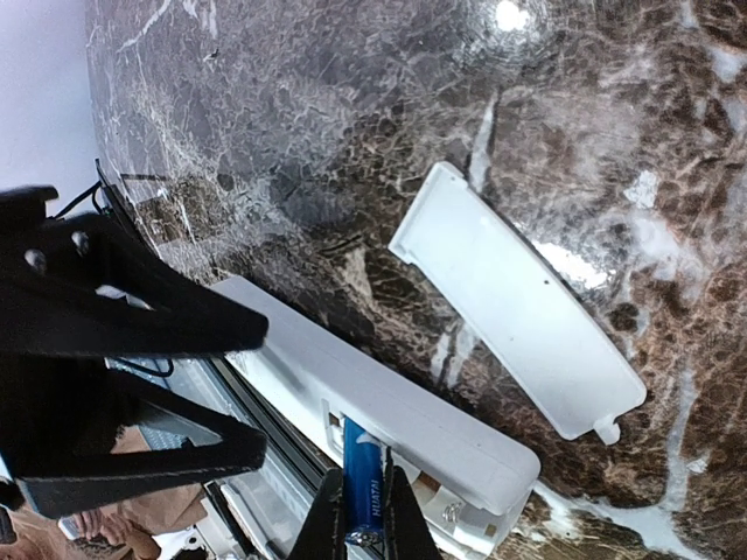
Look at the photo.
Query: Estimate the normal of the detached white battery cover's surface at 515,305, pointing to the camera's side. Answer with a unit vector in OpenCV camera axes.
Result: x=-0.71, y=0.33, z=-0.62
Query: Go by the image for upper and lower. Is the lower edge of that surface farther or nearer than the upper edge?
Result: farther
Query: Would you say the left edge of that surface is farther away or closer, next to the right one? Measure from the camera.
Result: farther away
